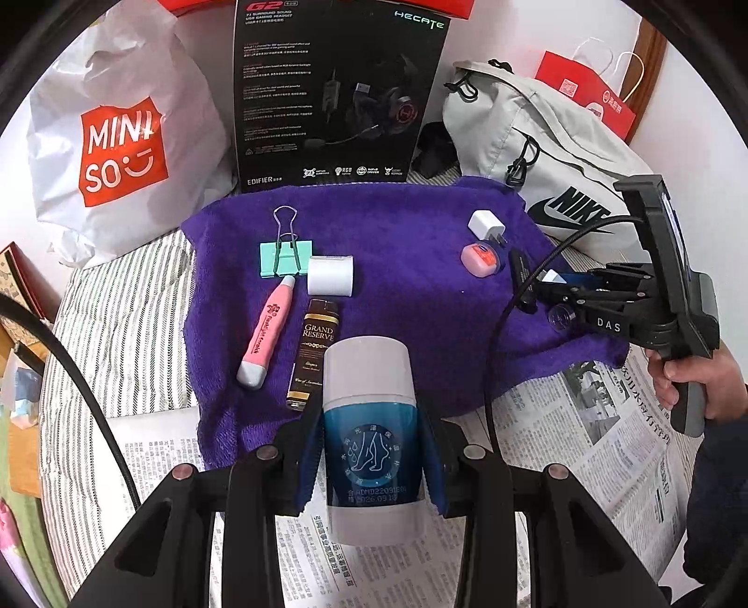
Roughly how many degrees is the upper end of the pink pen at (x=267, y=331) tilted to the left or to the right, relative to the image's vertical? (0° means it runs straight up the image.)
Right by 22 deg.
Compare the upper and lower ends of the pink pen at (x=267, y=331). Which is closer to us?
Lower.
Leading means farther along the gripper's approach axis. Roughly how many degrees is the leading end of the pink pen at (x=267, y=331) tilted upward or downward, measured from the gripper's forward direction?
Up by 39 deg.
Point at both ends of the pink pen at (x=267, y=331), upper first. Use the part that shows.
(x=291, y=276) and (x=246, y=387)
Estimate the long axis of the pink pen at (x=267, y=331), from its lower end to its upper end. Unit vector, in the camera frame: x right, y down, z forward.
[0.14, -0.76, 0.63]
